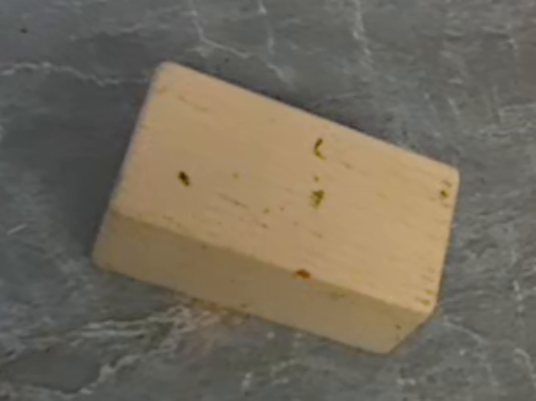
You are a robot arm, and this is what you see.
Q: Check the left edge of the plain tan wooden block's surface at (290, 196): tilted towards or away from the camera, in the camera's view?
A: Towards the camera
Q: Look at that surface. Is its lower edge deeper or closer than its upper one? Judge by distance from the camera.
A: Closer
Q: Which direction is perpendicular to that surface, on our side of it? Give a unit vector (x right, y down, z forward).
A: (0.22, -0.33, -0.92)
